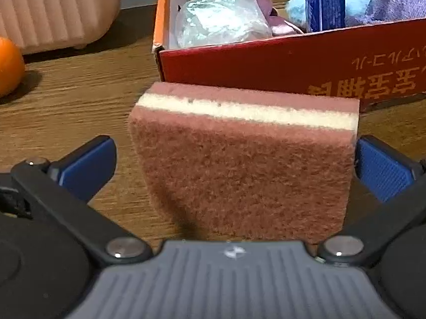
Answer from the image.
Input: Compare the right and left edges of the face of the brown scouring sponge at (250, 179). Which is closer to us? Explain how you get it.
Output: Normal (right, down, forward): [-0.34, 0.64, -0.69]
Result: The right edge.
